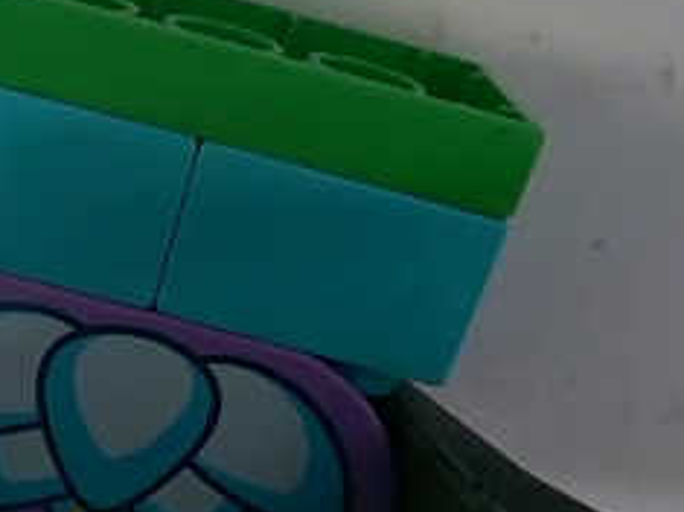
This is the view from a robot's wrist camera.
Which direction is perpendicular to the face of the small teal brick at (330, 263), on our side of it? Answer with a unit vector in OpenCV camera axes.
(0.12, 0.32, -0.94)

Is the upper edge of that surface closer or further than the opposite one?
Closer

